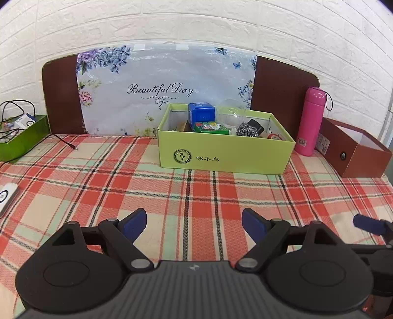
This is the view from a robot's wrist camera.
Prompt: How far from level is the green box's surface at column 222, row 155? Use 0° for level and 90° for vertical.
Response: 88°

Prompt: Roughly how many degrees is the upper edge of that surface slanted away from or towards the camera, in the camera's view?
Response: 37° towards the camera

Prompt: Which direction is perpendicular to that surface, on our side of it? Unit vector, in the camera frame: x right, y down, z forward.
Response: x=-0.03, y=0.61, z=-0.79

